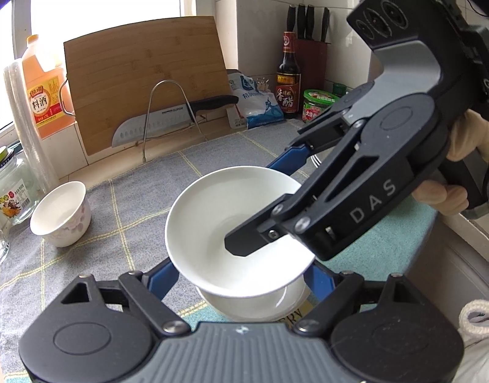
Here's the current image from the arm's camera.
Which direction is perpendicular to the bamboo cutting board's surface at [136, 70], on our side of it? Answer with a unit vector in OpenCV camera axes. (0.60, 0.20, -0.77)
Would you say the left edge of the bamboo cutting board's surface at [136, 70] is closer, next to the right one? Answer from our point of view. yes
